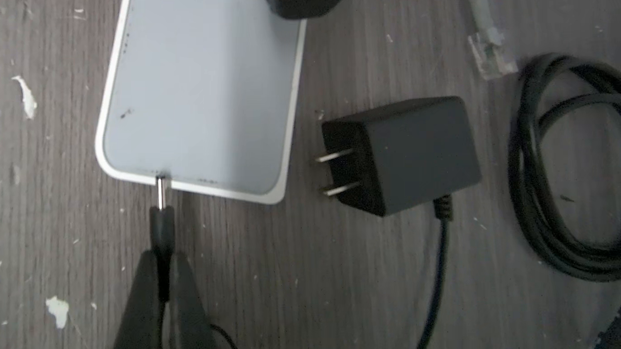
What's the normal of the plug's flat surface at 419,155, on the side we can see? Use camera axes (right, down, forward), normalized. x=0.58, y=0.12, z=-0.81
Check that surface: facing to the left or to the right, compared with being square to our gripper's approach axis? Right
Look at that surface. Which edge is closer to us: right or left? Left
